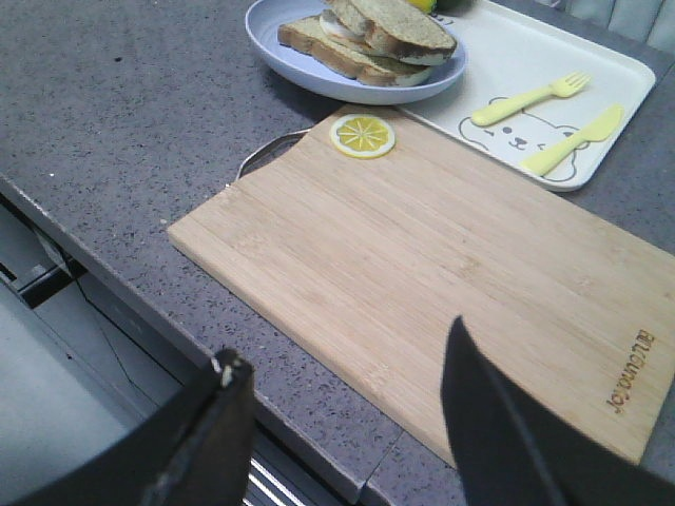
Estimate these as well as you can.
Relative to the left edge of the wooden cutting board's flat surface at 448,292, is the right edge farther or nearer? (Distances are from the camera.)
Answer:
Farther.
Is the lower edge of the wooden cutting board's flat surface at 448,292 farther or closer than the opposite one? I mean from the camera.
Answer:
Closer.
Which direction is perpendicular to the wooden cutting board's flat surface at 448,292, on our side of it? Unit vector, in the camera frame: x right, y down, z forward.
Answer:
(0.07, -0.62, -0.78)
